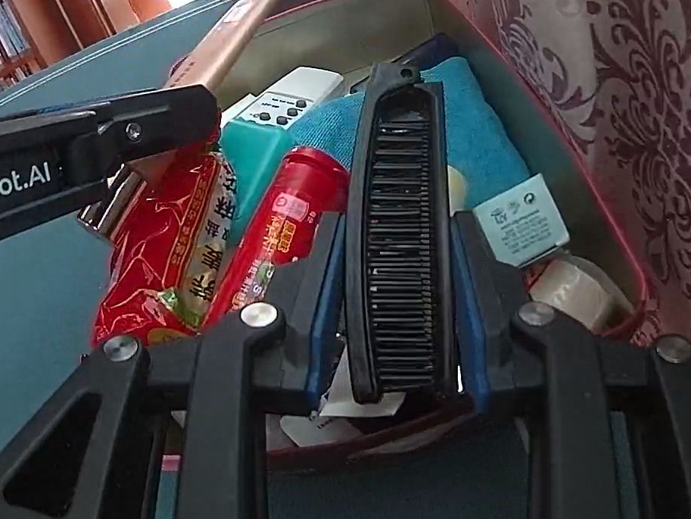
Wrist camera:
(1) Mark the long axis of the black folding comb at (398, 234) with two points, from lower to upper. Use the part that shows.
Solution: (394, 403) and (402, 63)
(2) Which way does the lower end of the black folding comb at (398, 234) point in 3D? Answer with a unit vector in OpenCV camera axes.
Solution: (-0.07, 0.97, -0.23)
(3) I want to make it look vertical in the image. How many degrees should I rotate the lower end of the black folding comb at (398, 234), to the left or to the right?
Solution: turn it right by 1°
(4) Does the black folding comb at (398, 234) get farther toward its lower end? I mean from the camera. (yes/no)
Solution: no
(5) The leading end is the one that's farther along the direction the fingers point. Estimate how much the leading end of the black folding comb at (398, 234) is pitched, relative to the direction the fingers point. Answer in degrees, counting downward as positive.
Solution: -43
